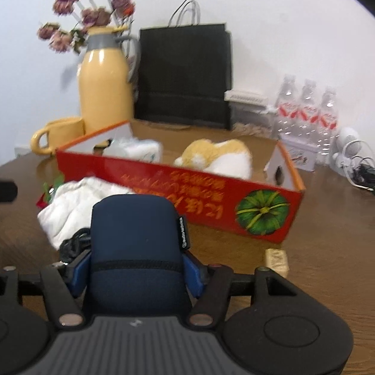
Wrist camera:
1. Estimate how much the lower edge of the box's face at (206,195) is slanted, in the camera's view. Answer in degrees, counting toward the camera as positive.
-29
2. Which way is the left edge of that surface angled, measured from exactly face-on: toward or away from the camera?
Away.
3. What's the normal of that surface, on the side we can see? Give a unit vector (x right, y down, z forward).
x=-0.26, y=0.45, z=-0.85
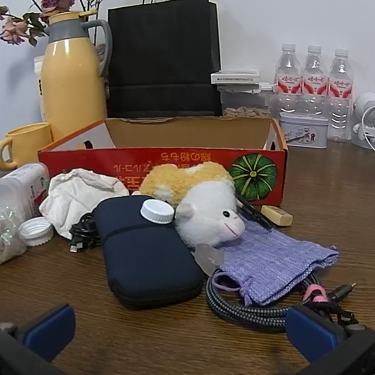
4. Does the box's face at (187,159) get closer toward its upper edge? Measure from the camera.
Yes.
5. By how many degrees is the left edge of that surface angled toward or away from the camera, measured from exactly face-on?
11 degrees away.
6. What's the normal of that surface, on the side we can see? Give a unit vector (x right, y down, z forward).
x=-0.18, y=0.40, z=-0.90
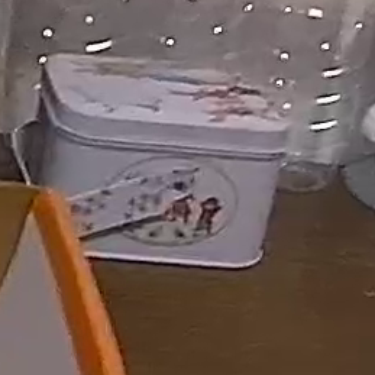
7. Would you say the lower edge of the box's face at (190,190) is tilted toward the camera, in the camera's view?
No.
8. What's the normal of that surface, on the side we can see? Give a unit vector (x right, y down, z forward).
x=0.28, y=0.37, z=-0.89
